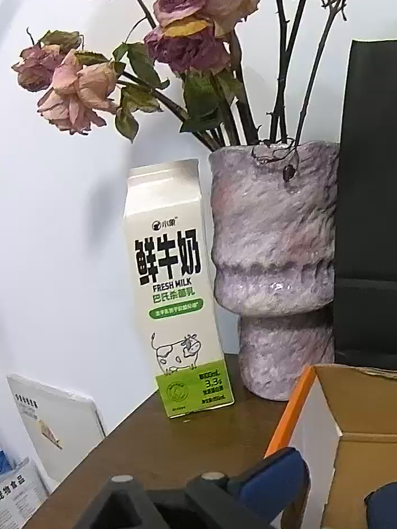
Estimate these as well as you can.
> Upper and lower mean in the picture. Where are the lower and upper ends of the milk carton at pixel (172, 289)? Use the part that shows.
(198, 413) and (160, 164)
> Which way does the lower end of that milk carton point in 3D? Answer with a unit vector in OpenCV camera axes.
[0.15, 0.98, 0.17]
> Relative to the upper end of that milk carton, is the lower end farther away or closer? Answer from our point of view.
Farther away.
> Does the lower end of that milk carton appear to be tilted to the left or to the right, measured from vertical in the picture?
Right.
